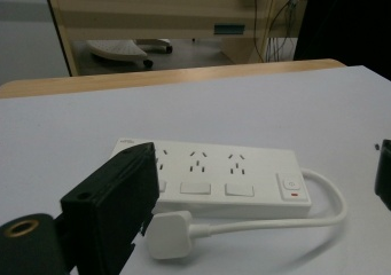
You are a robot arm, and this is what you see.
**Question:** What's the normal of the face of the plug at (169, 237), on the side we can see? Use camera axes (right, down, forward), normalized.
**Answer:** [-0.21, 0.00, -0.98]

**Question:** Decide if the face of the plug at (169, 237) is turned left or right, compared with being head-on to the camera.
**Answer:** Left

